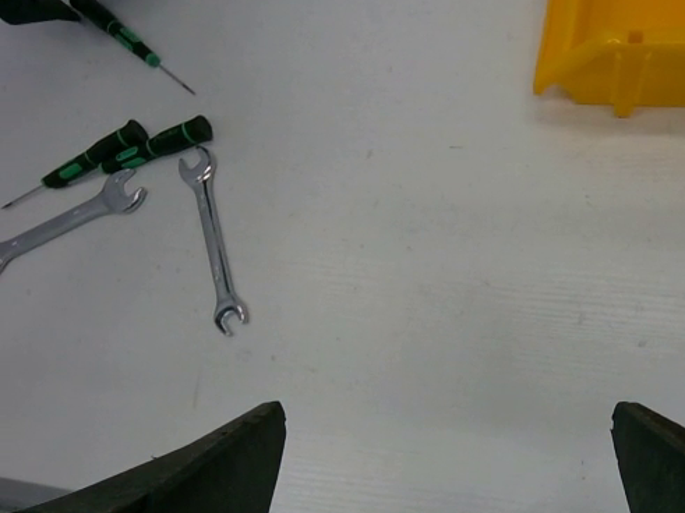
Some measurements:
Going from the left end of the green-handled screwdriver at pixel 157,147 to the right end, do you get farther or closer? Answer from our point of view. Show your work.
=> Ends: right 211,125; left 101,170
Axis, left to right (right, down, forward): (0.88, -0.28, -0.38)
Result: Closer
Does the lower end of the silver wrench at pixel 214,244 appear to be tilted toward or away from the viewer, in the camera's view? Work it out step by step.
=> Ends: lower 234,334; upper 193,147
Axis, upper to lower (right, down, forward): (0.23, 0.90, -0.37)
Result: Toward
